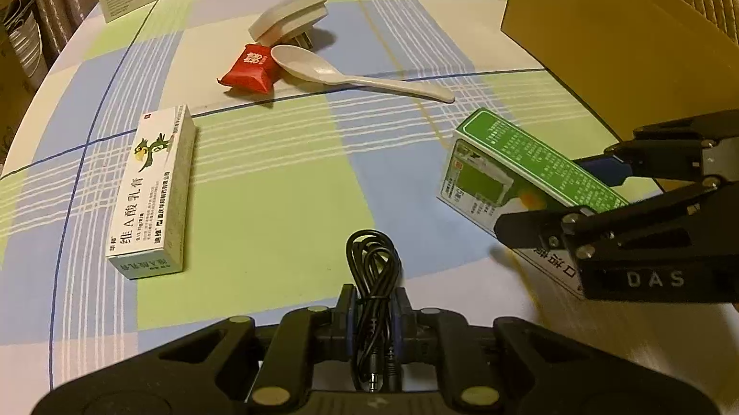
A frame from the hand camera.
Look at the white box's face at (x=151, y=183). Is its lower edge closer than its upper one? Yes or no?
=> Yes.
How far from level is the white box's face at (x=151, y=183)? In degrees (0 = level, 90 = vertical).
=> 3 deg.
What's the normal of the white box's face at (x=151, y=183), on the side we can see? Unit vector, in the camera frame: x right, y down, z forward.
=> (0.06, -0.60, -0.79)
